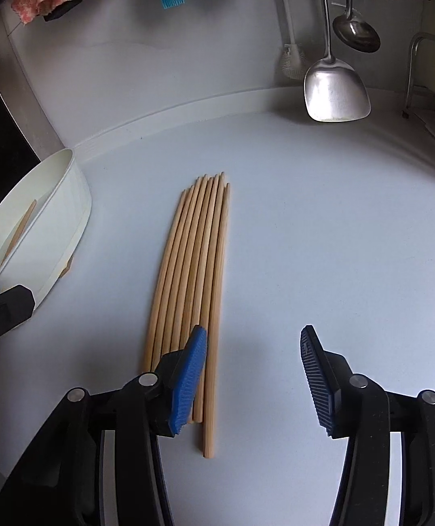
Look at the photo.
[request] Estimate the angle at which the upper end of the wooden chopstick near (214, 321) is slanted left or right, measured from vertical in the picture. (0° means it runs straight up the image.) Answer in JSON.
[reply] {"direction": "right", "degrees": 4}
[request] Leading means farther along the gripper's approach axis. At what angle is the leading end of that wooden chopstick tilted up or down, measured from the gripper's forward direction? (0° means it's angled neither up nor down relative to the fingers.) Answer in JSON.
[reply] {"direction": "up", "degrees": 44}
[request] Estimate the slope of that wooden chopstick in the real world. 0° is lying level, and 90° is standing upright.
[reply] 0 degrees
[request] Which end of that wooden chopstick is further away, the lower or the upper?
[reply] upper
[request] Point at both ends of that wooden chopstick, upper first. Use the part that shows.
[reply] (228, 183) and (208, 458)
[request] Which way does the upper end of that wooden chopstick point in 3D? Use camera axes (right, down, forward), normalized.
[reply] (0.08, -0.83, 0.56)
